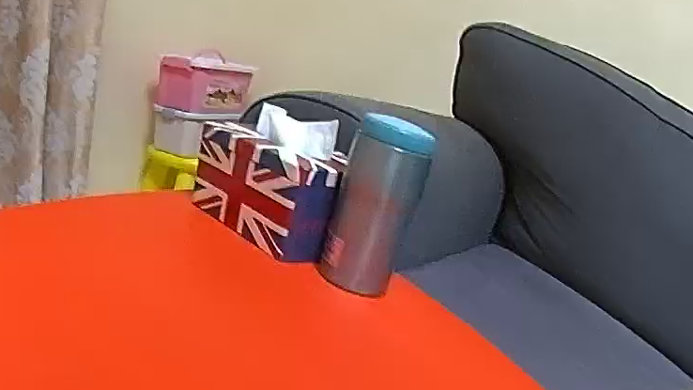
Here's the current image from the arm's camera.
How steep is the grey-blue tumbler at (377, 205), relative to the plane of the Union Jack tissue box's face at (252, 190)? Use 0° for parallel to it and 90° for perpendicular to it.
1°.
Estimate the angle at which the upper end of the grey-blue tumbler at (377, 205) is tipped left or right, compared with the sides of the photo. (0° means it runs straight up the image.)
Right by 18°.
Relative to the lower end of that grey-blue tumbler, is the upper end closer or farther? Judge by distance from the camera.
Closer.
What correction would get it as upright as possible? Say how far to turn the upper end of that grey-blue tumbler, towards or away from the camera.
0°.
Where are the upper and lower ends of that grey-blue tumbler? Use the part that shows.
(404, 120) and (348, 290)
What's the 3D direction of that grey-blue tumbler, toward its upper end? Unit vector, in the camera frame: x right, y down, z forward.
[0.29, -0.93, -0.23]
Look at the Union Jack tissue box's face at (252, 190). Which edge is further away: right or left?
Left.
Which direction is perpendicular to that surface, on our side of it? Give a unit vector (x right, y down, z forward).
[-0.70, -0.02, -0.72]
